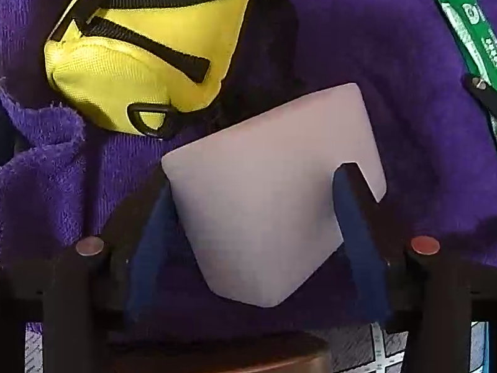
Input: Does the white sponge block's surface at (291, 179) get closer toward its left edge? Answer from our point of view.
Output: yep
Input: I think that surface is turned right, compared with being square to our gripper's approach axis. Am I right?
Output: yep
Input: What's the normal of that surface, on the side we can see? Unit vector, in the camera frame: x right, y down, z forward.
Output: [0.52, 0.01, -0.86]
